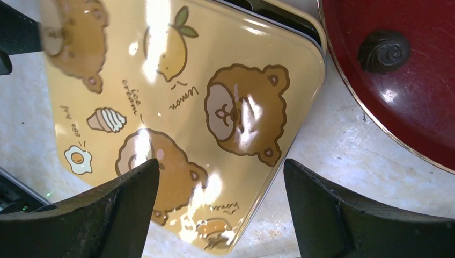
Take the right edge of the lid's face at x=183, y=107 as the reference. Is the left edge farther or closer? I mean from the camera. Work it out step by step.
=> Normal (right, down, forward): [-0.32, 0.39, -0.86]
Result: farther
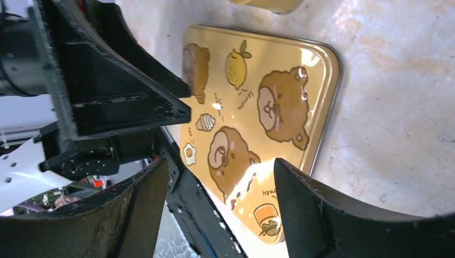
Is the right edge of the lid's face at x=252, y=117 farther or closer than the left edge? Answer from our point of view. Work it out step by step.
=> Normal (right, down, forward): [-0.76, 0.19, -0.63]
Result: closer
